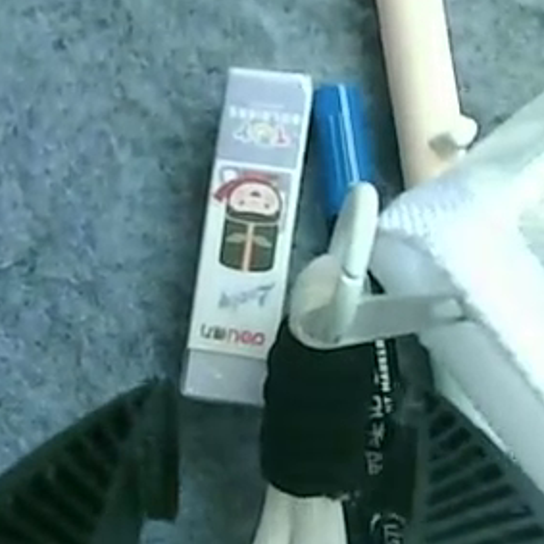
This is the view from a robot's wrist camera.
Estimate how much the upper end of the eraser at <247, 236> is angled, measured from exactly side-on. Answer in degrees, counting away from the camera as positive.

6

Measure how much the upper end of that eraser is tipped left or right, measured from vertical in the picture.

right by 8°

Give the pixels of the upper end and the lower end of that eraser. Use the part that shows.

<270, 69> and <224, 403>

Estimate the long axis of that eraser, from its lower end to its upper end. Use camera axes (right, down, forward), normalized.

[0.13, -0.99, 0.06]

